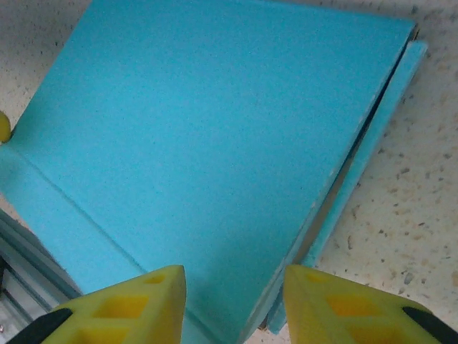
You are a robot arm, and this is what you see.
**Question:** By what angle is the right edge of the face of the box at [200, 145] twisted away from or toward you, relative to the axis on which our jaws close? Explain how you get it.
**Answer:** Normal (right, down, forward): x=-0.40, y=-0.25, z=-0.88
Line between the fingertips: x=1.00, y=-0.01, z=-0.01
Result: Toward by 23°

